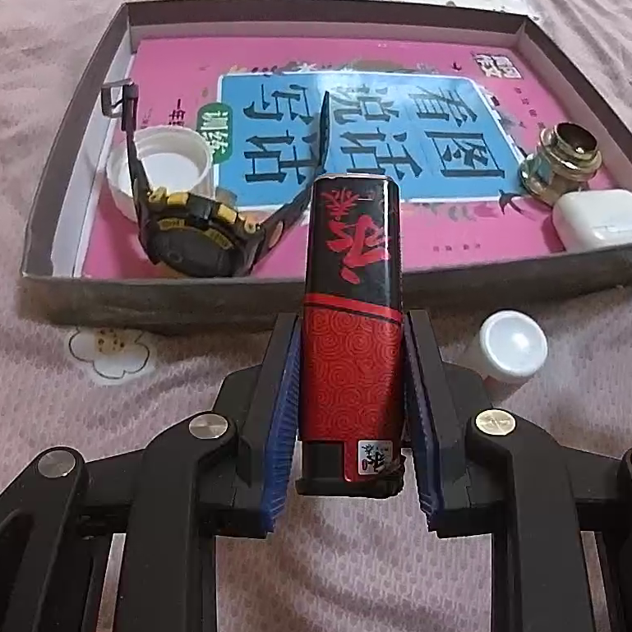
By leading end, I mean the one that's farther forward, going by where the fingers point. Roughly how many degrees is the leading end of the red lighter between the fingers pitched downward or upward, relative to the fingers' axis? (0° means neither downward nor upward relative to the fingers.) Up by 45°.
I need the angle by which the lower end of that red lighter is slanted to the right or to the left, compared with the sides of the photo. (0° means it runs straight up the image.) Left by 1°.
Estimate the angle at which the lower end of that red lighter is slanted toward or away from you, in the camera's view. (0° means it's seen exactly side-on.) Toward by 16°.
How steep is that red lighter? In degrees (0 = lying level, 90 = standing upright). 12°.
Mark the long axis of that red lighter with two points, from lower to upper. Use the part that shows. <352, 497> and <356, 173>
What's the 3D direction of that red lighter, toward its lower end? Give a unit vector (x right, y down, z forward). (-0.04, 0.96, -0.28)
